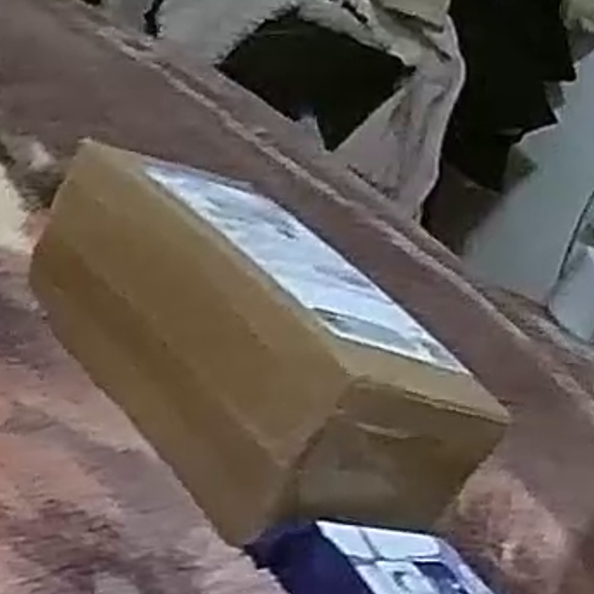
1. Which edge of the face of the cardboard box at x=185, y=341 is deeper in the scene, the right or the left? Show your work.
Normal (right, down, forward): x=-0.67, y=-0.20, z=-0.71
Result: The left edge.
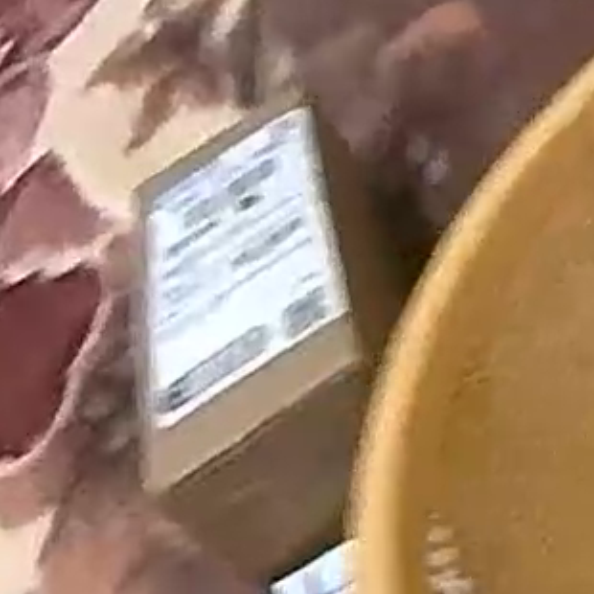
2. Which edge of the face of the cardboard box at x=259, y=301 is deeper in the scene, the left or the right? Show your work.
Normal (right, down, forward): x=-0.54, y=-0.62, z=-0.57
Result: The left edge.
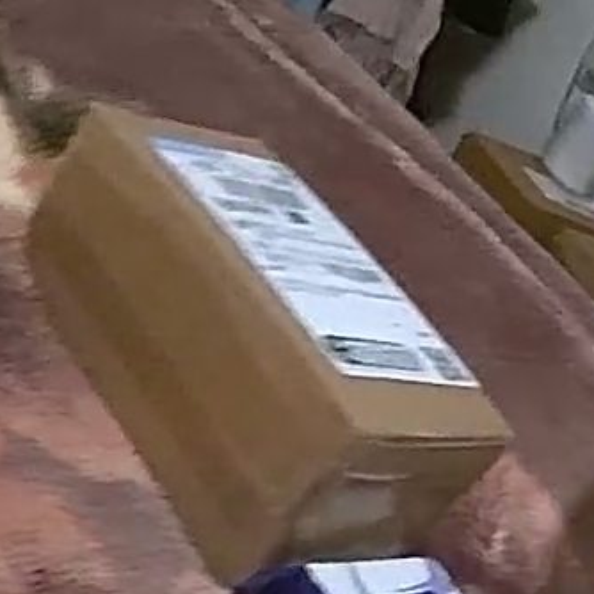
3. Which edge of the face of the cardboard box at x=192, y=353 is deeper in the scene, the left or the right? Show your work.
Normal (right, down, forward): x=-0.66, y=-0.11, z=-0.75
Result: The left edge.
